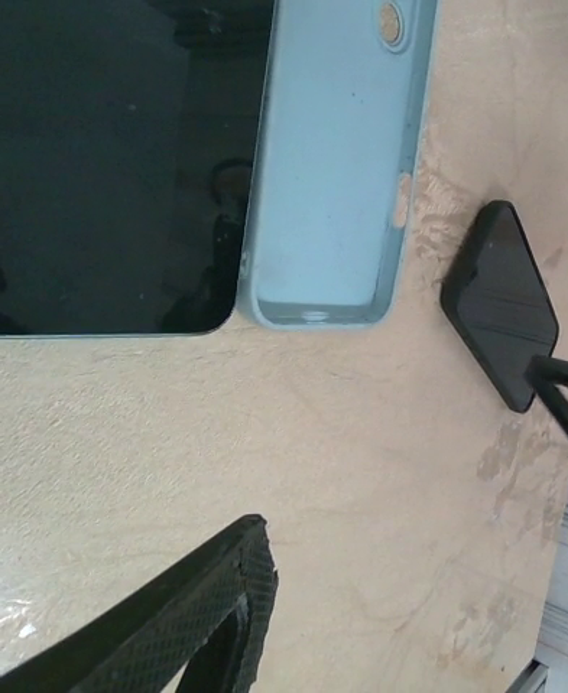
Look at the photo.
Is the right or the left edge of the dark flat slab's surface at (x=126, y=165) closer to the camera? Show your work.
Normal (right, down, forward): x=0.64, y=0.21, z=-0.74
Result: The left edge.

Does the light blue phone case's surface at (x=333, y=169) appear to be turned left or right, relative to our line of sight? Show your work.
Normal (right, down, forward): x=0.67, y=0.20, z=-0.72
Result: Right.

